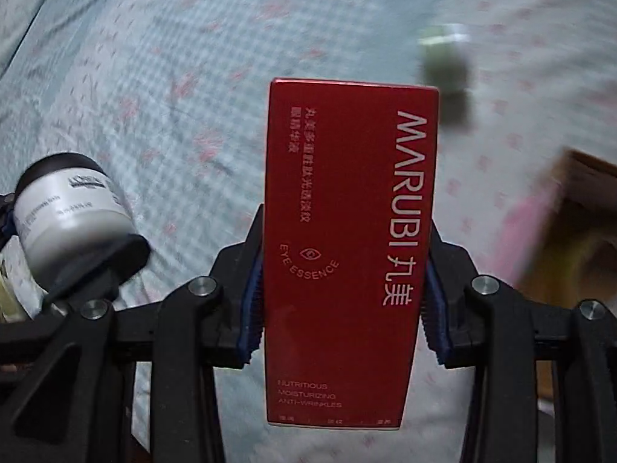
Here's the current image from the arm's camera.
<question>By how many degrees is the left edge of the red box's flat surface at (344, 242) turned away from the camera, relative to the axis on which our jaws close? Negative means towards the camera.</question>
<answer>3</answer>
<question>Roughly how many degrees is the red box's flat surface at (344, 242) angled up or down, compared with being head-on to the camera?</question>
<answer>17 degrees down</answer>
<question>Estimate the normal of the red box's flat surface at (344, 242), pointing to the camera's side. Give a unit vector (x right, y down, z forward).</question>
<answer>[-0.13, 0.26, -0.96]</answer>
